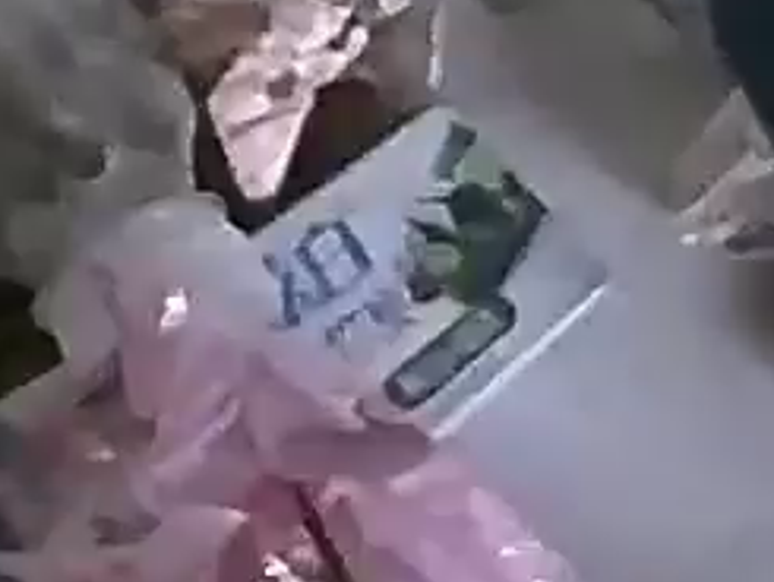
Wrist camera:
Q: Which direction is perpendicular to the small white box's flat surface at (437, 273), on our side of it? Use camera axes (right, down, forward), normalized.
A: [0.46, -0.30, -0.84]
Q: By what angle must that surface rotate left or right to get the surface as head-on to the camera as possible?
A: Turn it 30 degrees left.
